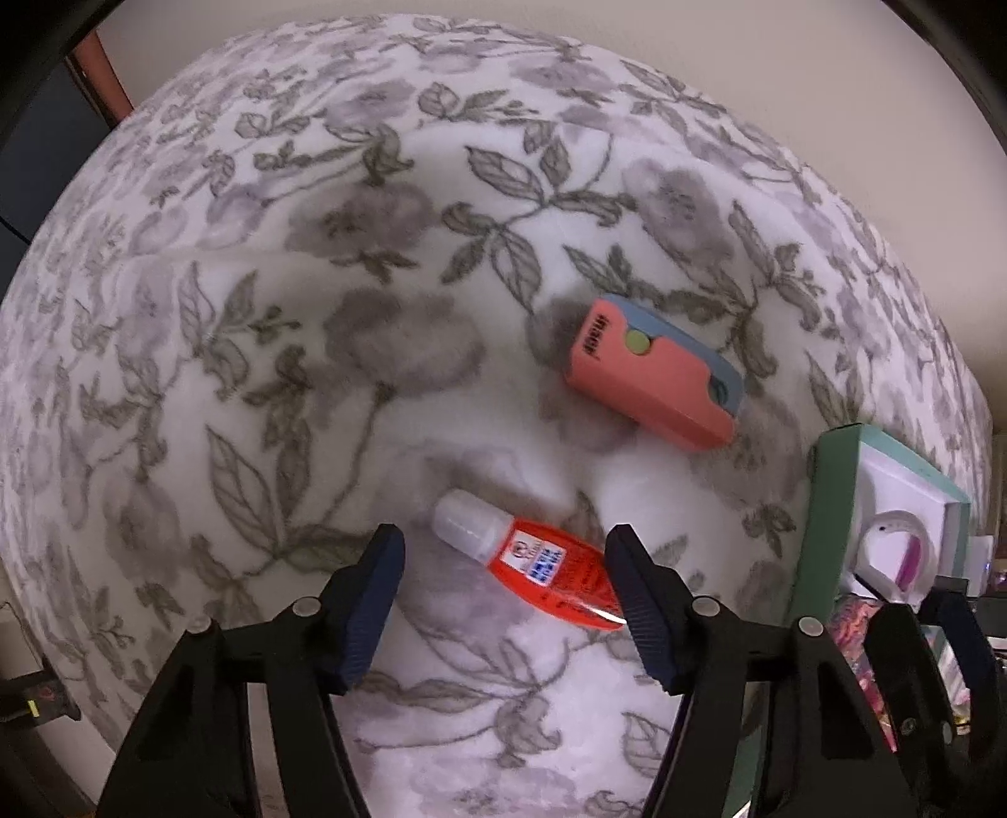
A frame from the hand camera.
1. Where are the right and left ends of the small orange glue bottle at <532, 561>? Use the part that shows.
<627, 620> and <439, 498>
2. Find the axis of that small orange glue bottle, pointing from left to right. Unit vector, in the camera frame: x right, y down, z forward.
[0.83, 0.54, -0.15]
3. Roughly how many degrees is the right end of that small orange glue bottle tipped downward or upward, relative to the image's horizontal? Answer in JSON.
{"direction": "down", "degrees": 33}
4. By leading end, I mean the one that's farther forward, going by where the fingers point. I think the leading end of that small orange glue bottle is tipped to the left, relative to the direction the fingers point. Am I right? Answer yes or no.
Yes.
